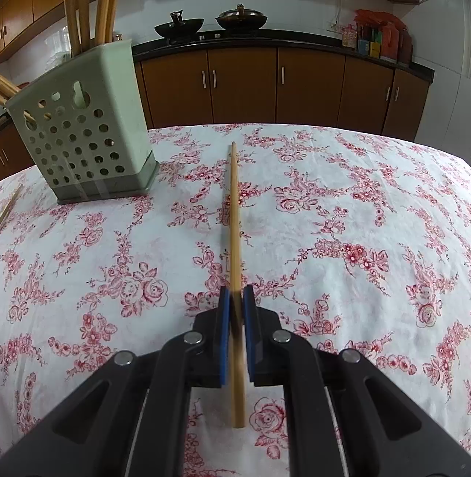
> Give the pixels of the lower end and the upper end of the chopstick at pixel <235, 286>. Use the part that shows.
<238, 428> and <233, 141>
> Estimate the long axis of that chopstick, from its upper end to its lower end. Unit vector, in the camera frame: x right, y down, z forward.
(0.01, 0.77, -0.63)
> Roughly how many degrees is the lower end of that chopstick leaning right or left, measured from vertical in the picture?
1 degree right
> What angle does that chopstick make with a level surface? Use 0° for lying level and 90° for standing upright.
1 degree
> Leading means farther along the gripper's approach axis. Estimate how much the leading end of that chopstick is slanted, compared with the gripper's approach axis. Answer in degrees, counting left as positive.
1
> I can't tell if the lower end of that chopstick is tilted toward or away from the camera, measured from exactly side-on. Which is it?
Toward the camera
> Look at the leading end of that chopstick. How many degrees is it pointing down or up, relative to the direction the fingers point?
36 degrees up
